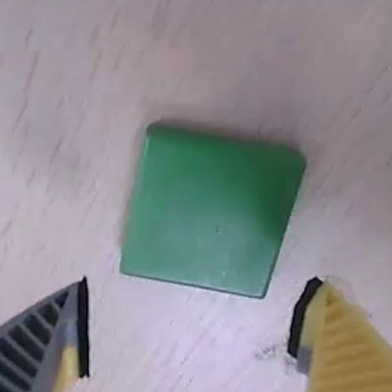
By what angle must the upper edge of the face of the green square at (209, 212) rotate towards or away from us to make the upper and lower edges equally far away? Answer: Turn it 25° away from us
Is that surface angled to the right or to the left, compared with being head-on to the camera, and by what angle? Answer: 5° right
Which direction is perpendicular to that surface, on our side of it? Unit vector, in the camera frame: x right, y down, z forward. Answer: (0.07, 0.39, -0.92)
